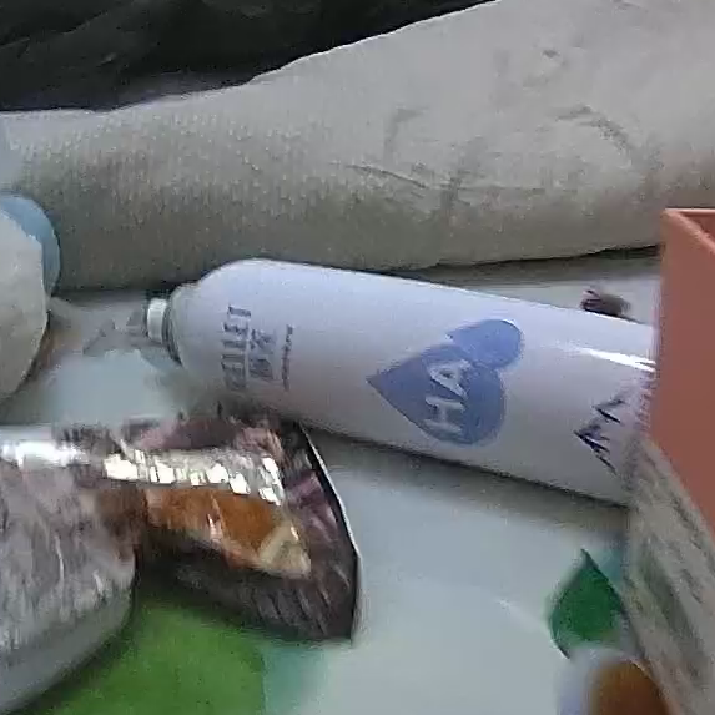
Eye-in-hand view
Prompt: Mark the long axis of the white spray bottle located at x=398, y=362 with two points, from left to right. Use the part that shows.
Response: x=148, y=308 and x=643, y=428

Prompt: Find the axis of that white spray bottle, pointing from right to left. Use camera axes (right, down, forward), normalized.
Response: (-0.90, -0.20, 0.39)

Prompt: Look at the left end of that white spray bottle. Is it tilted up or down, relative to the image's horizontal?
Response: Up.

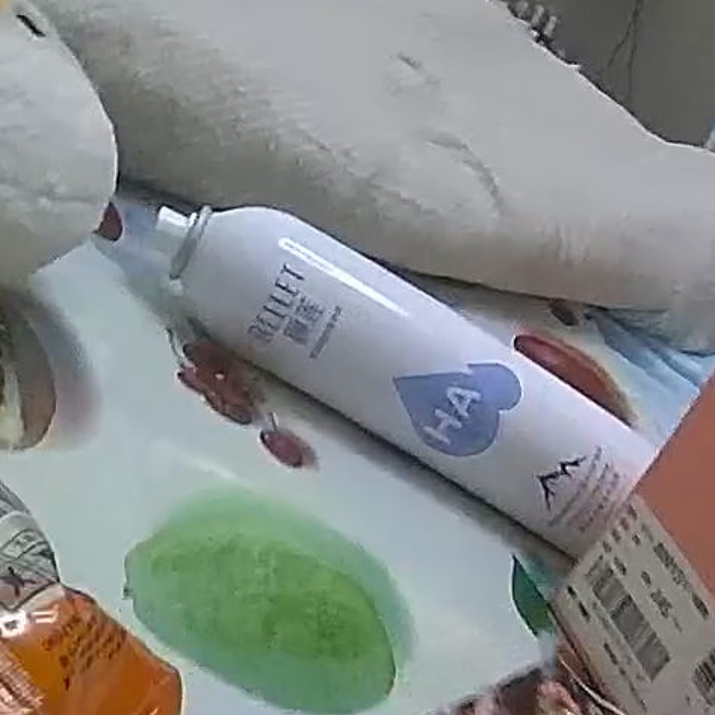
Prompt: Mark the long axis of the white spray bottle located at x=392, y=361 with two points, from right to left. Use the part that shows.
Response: x=623, y=510 and x=151, y=225

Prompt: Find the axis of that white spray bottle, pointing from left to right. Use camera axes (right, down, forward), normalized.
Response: (0.86, 0.49, 0.15)

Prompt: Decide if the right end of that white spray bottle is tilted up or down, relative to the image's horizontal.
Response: Down.

